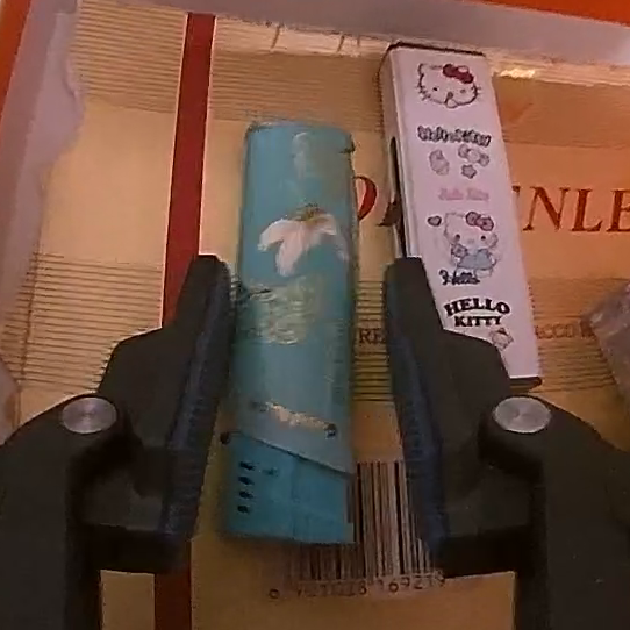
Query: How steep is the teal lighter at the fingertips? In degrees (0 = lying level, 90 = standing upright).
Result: 0°
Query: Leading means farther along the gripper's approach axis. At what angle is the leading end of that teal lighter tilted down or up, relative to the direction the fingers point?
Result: 39° up
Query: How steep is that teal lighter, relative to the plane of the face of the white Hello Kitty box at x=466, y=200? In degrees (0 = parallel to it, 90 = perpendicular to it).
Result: 0°
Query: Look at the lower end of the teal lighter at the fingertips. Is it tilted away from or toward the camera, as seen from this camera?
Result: toward
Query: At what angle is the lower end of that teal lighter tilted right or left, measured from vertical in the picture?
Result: 3° left
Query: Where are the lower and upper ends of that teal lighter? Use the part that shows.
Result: x=281, y=542 and x=304, y=122
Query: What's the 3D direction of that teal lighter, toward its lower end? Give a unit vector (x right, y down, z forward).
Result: [-0.04, 0.95, -0.30]
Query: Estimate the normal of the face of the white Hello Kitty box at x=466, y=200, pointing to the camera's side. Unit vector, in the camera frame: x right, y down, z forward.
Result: [0.21, -0.29, -0.93]
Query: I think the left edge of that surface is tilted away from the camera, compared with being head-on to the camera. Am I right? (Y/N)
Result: N
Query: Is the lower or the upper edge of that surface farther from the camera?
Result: upper
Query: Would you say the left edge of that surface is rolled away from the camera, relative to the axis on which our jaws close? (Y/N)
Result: N
